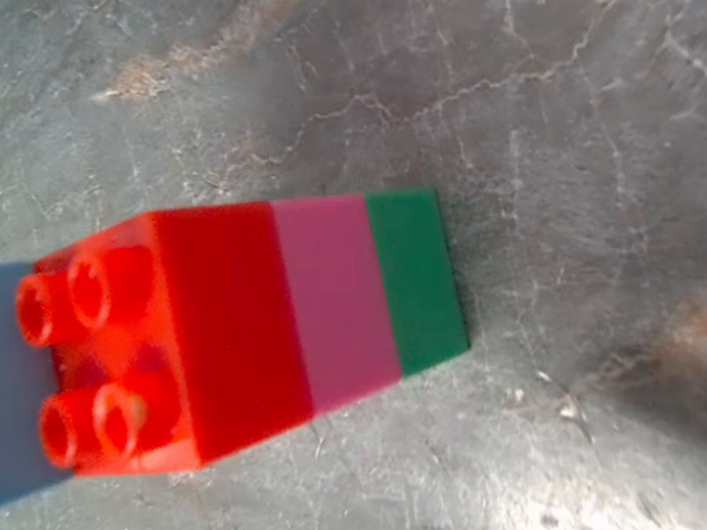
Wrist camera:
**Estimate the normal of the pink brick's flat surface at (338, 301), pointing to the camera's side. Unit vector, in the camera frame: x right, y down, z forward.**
(0.64, -0.19, -0.75)

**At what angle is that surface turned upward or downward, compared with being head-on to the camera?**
11° up.

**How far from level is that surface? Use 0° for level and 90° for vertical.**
89°.

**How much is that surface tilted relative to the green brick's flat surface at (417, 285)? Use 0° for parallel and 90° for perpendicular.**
0°.

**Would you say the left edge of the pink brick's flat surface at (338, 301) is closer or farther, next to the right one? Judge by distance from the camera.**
Closer.

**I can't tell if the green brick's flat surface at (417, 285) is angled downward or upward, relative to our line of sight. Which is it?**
Up.

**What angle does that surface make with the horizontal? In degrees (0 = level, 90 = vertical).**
89°.

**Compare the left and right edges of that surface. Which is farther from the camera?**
Right.

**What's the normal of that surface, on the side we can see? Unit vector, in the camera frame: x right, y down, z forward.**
(0.64, -0.18, -0.75)

